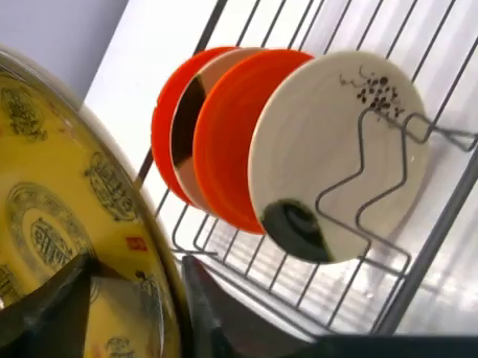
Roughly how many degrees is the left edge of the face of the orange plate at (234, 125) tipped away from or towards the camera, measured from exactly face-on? 27 degrees towards.
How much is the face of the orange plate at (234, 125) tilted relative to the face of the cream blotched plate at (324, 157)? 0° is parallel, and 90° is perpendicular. 0 degrees.
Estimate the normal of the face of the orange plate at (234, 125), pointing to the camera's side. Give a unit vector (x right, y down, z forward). (0.46, 0.14, -0.88)
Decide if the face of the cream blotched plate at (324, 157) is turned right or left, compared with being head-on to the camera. Right.
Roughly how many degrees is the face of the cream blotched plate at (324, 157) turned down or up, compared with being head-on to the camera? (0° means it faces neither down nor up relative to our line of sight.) 7 degrees down.
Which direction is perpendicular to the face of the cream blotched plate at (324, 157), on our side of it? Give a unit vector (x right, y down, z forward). (0.46, 0.14, -0.88)
